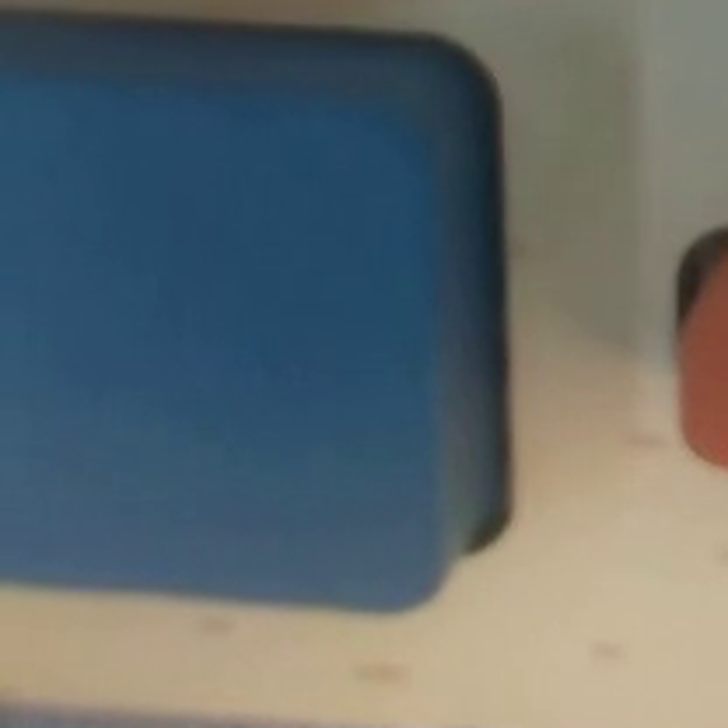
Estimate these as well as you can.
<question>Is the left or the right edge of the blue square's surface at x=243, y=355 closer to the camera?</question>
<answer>Right.</answer>
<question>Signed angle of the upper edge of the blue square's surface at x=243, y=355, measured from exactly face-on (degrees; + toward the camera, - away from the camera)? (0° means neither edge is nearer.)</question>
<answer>29</answer>
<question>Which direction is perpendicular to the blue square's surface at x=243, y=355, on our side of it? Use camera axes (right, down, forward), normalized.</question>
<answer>(-0.31, 0.46, -0.83)</answer>
